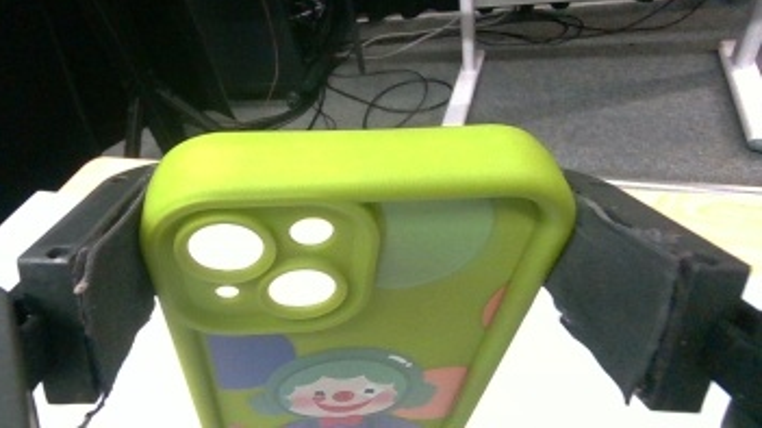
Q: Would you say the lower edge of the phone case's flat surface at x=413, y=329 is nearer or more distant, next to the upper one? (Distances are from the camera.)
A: more distant
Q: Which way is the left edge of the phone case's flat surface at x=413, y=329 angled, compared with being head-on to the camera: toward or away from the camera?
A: toward
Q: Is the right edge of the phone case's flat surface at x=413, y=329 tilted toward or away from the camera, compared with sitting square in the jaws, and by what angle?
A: away by 3 degrees
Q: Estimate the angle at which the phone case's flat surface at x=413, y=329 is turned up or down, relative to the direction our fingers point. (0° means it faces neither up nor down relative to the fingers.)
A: down by 17 degrees
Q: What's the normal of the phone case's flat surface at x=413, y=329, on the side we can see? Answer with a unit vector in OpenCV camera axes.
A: (0.18, 0.66, -0.73)
